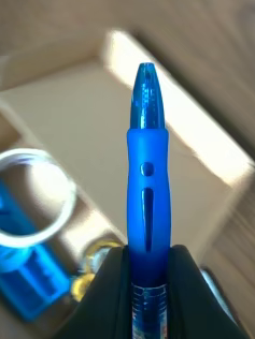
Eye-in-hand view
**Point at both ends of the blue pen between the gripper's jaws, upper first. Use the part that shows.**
(146, 63) and (150, 338)

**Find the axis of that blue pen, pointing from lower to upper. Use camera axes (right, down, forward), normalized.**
[-0.01, -1.00, -0.02]

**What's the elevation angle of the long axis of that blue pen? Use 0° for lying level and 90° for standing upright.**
4°

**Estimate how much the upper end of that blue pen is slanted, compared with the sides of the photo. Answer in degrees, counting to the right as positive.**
-1

